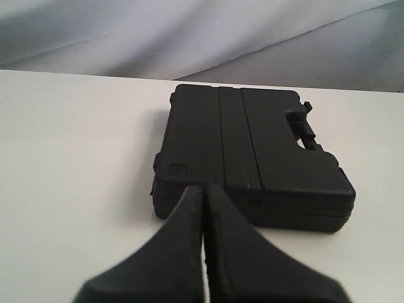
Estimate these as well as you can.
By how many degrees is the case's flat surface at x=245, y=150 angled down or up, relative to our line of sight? 55° up
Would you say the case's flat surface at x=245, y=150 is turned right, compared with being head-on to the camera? yes
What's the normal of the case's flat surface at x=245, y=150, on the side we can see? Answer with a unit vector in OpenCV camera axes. (0.07, -0.81, -0.58)
